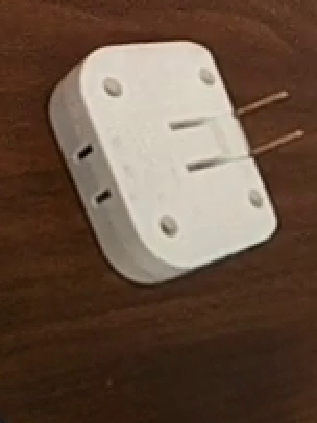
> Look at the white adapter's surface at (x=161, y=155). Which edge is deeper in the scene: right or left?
The right edge
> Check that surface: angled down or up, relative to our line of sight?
Up
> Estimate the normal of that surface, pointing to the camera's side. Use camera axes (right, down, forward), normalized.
[0.60, -0.33, -0.73]
